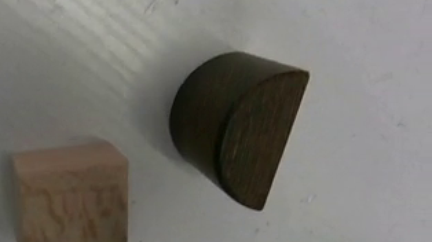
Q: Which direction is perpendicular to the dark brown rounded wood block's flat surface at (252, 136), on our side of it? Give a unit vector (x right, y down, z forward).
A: x=0.44, y=0.26, z=-0.86
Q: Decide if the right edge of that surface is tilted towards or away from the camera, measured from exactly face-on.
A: away
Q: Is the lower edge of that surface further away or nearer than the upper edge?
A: further away
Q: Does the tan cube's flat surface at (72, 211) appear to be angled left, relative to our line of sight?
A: no
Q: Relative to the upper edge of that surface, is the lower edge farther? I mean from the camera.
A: yes
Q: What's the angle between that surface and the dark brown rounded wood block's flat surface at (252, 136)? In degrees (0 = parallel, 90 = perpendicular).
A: 2°
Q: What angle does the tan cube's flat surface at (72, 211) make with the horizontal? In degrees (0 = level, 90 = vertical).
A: 2°
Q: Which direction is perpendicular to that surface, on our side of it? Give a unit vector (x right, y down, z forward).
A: x=0.41, y=0.28, z=-0.87
